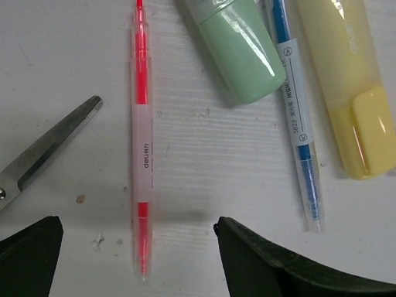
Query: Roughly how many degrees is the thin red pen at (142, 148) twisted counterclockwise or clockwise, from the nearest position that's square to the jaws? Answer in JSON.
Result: {"direction": "none", "degrees": 0}
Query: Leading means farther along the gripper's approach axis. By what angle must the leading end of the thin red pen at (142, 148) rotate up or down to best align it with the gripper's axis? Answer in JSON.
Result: {"turn": "down", "degrees": 58}
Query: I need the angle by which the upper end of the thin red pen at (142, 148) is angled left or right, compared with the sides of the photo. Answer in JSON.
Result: {"direction": "left", "degrees": 1}
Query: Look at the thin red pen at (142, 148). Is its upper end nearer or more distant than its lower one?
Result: nearer
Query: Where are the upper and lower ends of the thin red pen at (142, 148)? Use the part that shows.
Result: (140, 0) and (144, 281)
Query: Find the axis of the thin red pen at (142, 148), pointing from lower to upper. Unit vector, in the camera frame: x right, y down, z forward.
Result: [0.04, -0.98, -0.20]
